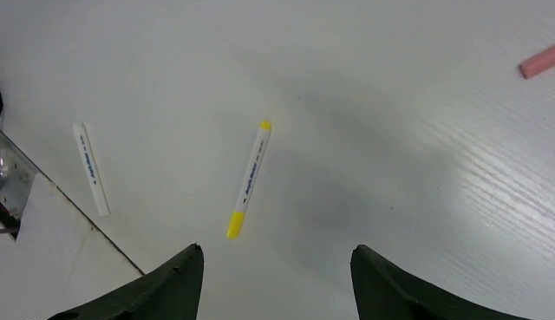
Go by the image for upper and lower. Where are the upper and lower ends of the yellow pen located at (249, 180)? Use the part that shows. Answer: (268, 121) and (231, 239)
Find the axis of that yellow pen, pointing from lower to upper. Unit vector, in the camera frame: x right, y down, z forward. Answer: (0.31, -0.94, -0.11)
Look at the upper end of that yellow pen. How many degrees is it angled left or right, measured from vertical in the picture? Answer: Right by 17 deg.
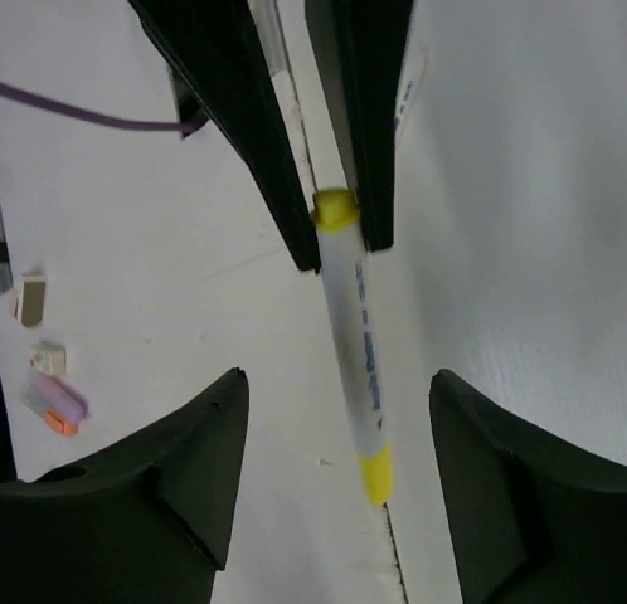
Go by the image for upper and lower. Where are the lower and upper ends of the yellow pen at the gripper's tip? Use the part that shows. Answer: (383, 504) and (331, 189)
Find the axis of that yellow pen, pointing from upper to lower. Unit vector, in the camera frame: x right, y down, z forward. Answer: (0.18, 0.84, 0.52)
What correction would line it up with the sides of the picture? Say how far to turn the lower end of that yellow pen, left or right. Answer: Turn it left by 9 deg.
